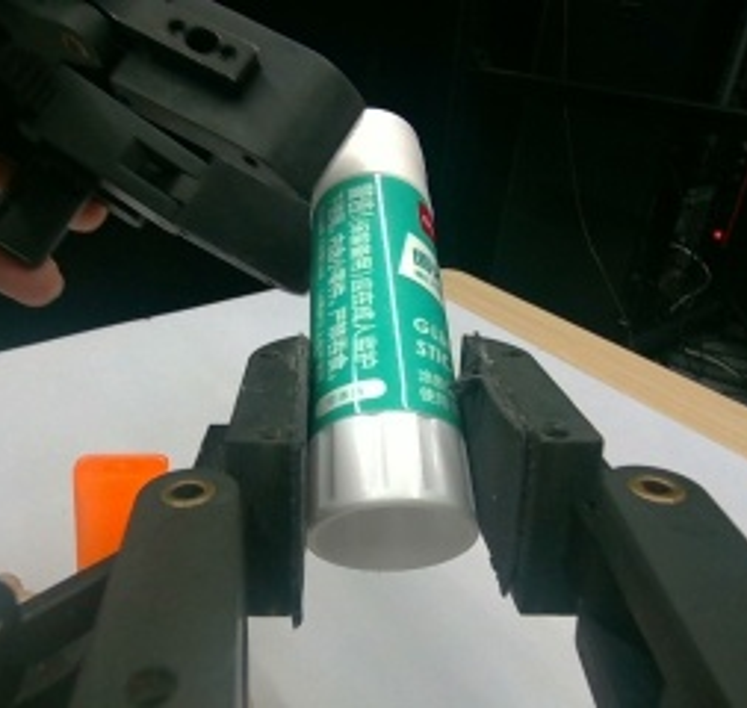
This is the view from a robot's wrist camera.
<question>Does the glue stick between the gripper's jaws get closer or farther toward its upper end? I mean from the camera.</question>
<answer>farther</answer>
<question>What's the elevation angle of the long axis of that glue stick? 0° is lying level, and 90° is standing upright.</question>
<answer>28°</answer>
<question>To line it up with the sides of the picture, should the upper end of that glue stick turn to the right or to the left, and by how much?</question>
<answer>turn it right by 3°</answer>
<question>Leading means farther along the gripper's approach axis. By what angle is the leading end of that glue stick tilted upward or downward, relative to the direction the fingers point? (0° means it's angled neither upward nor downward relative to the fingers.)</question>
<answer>up by 38°</answer>
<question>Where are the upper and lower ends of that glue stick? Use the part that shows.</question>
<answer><366, 110> and <392, 568></answer>
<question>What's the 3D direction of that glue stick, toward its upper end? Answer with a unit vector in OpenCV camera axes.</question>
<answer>x=-0.04, y=-0.83, z=0.55</answer>
